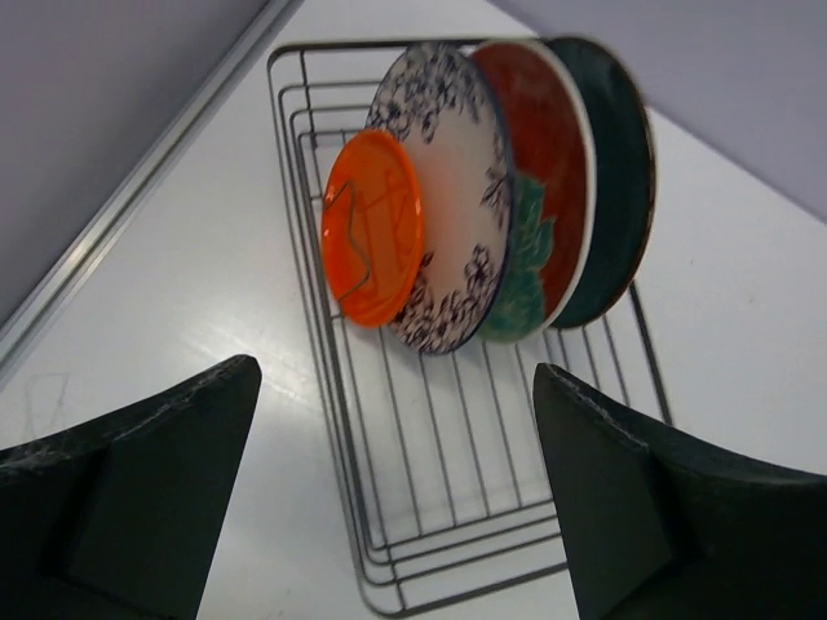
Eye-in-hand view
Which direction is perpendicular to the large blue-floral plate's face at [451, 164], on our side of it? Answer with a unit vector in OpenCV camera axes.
[-0.87, 0.17, -0.46]
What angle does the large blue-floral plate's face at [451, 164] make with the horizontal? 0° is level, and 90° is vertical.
77 degrees
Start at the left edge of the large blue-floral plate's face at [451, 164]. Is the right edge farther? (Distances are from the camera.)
No
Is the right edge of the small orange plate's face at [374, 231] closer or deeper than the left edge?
Closer
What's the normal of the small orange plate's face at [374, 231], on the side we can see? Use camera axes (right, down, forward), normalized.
[-0.81, 0.06, -0.59]
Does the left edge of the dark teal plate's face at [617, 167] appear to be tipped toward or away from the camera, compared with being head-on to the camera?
Away from the camera
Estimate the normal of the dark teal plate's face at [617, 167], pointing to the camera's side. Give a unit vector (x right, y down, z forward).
[-0.87, 0.10, -0.49]
